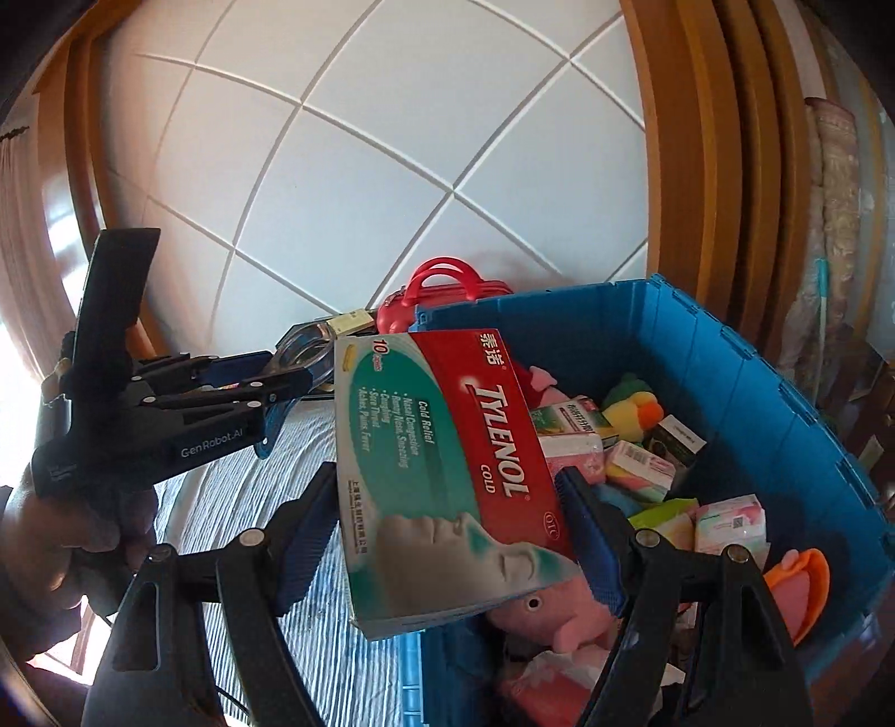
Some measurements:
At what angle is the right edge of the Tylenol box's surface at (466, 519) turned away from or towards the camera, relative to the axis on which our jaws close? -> away from the camera by 7 deg
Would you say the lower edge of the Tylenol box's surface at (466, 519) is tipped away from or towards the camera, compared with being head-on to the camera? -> towards the camera
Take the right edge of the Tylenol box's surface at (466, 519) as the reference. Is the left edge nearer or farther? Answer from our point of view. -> nearer
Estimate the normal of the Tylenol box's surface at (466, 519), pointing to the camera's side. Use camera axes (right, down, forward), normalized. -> x=0.13, y=-0.66, z=-0.74
